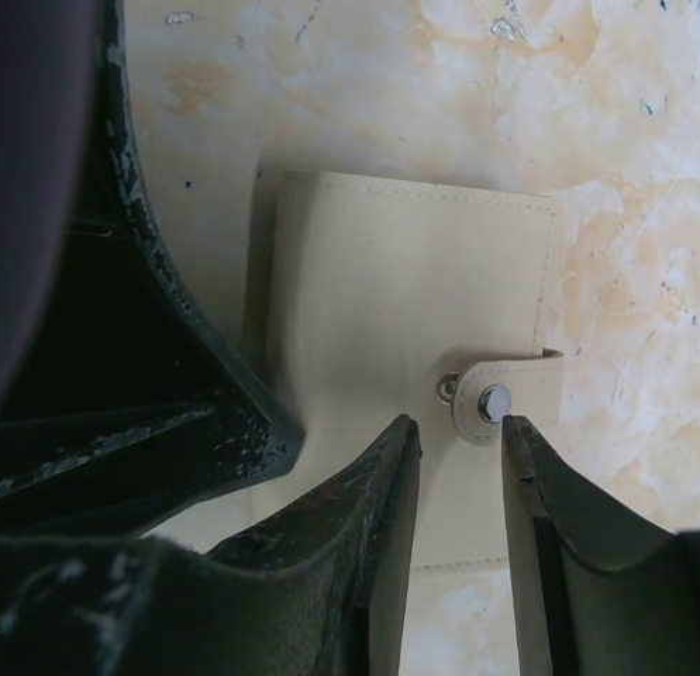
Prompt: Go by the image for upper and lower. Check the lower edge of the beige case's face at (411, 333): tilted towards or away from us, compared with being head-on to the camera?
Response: away from us

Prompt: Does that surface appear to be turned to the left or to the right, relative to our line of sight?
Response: to the right

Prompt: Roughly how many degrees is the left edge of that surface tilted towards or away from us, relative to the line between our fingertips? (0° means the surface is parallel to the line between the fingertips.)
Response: towards us by 22 deg

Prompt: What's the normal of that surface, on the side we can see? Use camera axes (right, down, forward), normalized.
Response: [0.18, 0.20, -0.96]

